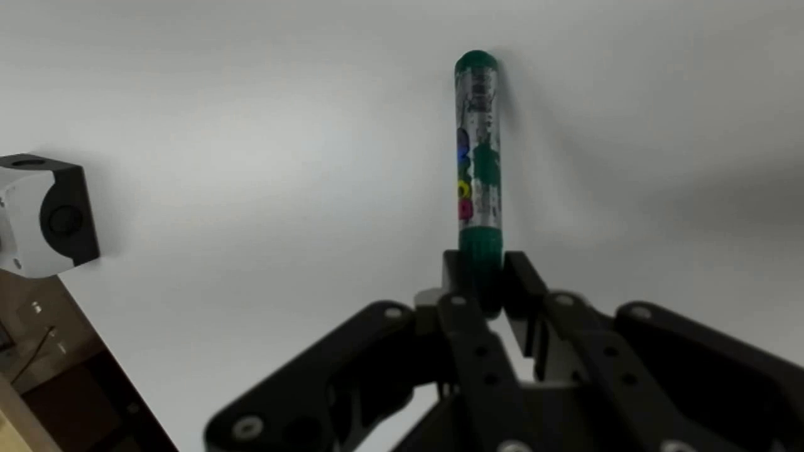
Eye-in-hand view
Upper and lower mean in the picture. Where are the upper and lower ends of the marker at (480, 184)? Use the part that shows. (475, 50) and (485, 311)
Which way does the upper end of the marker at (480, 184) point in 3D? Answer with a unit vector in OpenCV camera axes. x=0.02, y=-0.94, z=0.35
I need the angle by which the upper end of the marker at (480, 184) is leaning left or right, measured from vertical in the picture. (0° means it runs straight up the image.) left by 2°
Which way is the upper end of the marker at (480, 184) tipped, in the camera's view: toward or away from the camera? away
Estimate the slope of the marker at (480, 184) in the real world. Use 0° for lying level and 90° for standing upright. 36°
